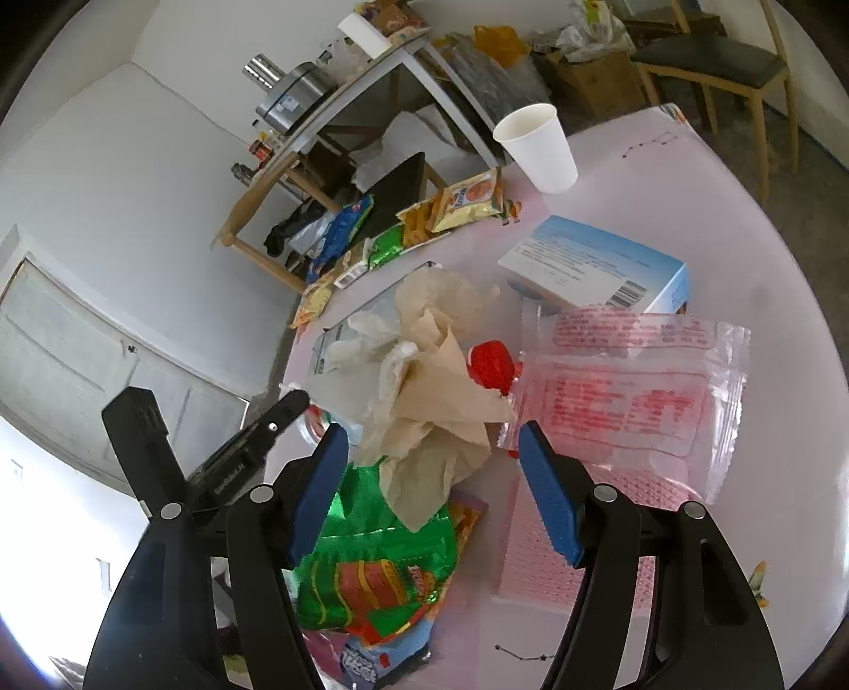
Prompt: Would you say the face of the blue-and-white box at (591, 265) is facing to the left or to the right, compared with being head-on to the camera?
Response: Left

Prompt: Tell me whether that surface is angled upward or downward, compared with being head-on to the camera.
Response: Up

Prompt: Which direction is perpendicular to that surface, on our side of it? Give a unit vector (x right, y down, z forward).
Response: [-0.54, -0.58, -0.61]

